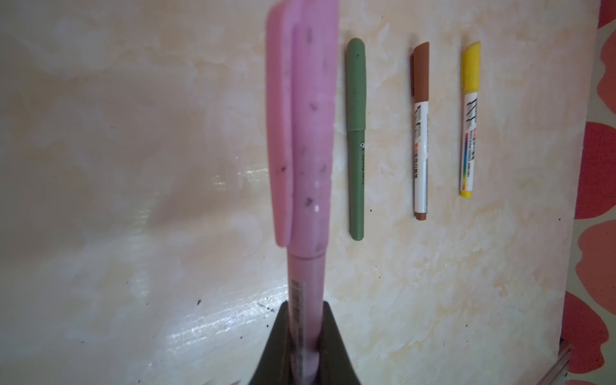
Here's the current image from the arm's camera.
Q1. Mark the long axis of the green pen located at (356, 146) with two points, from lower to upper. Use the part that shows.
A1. (356, 240) and (355, 38)

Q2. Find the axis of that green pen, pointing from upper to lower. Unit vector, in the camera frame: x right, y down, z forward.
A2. x=0.04, y=0.98, z=0.20

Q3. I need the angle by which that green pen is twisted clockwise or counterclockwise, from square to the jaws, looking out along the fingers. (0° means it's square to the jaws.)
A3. CCW by 3 deg.

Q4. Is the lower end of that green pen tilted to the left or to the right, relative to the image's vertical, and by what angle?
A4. 0 deg.

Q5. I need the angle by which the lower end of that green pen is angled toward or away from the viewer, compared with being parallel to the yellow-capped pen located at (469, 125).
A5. Toward by 2 deg.

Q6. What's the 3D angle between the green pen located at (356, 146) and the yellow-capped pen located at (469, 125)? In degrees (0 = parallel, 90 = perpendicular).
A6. 4 deg.

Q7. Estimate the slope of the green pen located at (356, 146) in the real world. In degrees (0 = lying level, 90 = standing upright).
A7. 2 deg.

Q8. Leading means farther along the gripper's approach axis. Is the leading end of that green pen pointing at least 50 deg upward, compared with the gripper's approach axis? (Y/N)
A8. Y

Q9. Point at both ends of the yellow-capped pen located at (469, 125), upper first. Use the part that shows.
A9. (471, 43) and (467, 197)

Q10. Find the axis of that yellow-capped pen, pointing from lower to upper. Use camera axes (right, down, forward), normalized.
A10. x=-0.11, y=-0.97, z=-0.21

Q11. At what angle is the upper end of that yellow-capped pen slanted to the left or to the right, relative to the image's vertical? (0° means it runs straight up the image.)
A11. Right by 1 deg.

